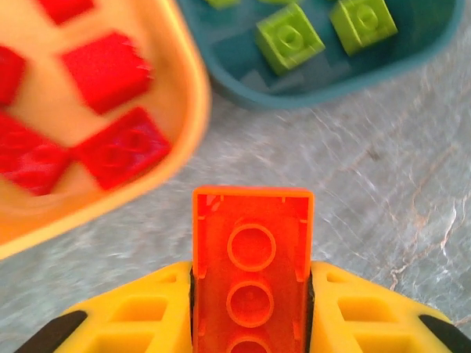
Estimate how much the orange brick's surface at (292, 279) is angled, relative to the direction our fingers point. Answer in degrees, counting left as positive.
0

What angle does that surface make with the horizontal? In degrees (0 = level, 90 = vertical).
12°

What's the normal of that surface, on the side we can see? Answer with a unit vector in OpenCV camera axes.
[-0.06, 0.03, -1.00]

